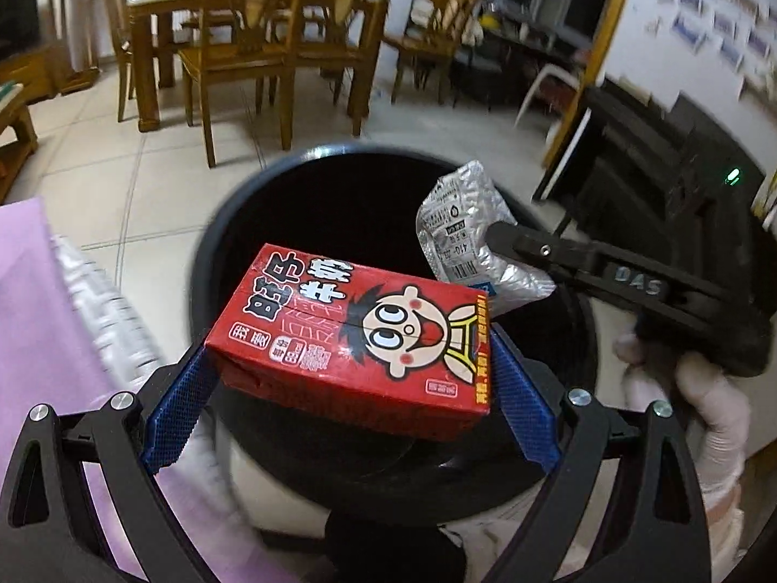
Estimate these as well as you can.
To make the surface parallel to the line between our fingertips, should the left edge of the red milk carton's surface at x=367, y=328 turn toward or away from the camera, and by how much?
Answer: turn it away from the camera by 4 degrees
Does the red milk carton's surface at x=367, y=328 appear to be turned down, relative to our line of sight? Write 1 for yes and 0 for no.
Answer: 0
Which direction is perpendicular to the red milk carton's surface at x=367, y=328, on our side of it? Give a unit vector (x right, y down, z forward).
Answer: x=0.15, y=-0.65, z=-0.74
